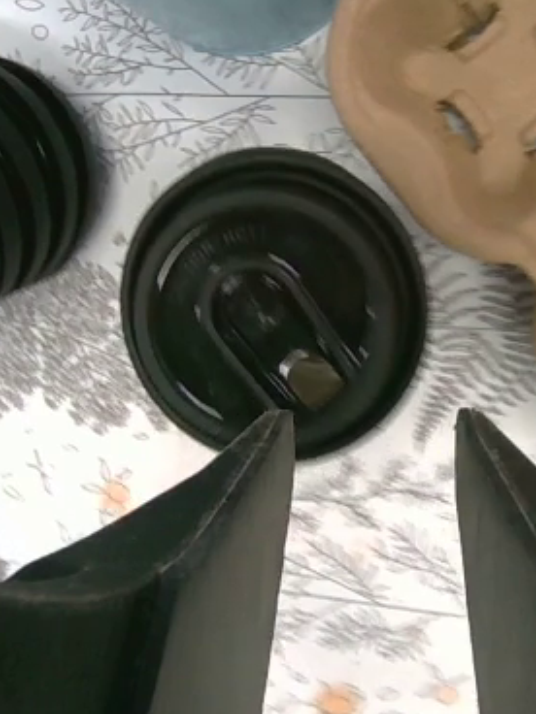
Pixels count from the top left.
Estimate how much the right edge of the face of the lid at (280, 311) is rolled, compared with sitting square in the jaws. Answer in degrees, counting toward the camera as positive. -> 4
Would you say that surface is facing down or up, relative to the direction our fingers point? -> Up
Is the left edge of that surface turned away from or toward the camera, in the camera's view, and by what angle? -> Away by 12 deg
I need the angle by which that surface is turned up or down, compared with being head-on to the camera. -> Down by 10 deg
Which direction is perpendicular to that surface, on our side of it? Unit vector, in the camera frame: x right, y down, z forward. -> (-0.22, 0.23, -0.95)
